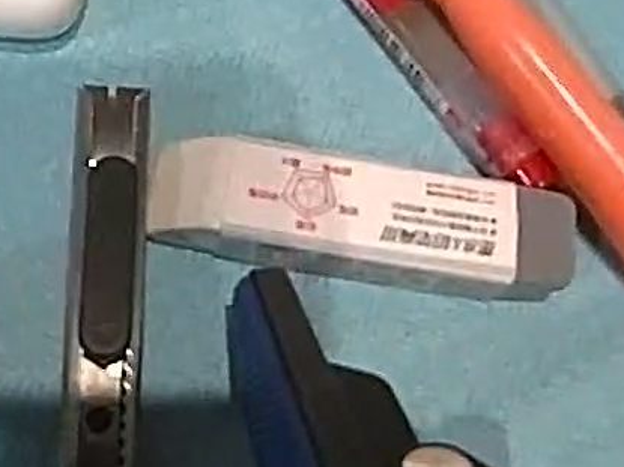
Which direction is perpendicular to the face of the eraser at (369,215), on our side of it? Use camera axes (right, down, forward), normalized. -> (0.17, -0.32, -0.93)
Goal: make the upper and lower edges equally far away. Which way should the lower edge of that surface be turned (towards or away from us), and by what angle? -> turn it away from us by 20°
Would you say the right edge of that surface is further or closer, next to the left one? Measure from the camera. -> further
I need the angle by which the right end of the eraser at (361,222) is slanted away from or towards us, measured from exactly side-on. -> away by 9°
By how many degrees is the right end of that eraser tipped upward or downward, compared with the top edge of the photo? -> down by 11°
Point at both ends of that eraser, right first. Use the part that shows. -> (575,262) and (147,178)
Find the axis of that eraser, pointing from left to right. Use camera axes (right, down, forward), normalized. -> (0.97, 0.20, 0.10)
